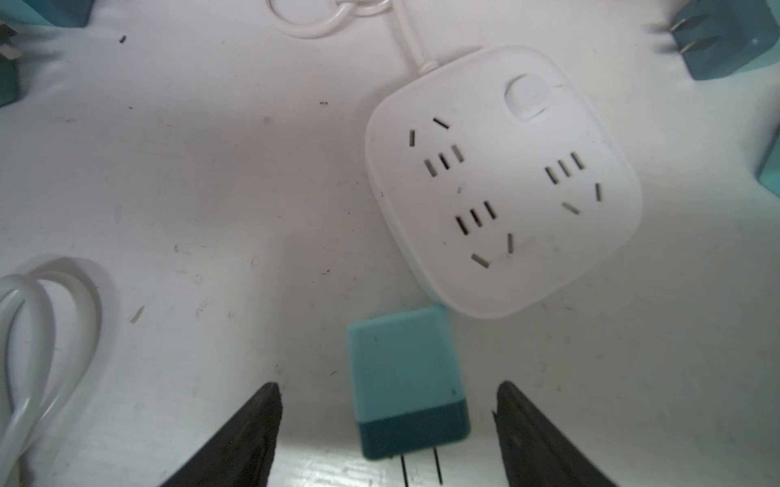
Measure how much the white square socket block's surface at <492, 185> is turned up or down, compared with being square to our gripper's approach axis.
37° up
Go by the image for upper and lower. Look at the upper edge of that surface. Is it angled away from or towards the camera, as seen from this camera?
away
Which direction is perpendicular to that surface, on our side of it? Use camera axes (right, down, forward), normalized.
[0.02, -0.17, -0.99]
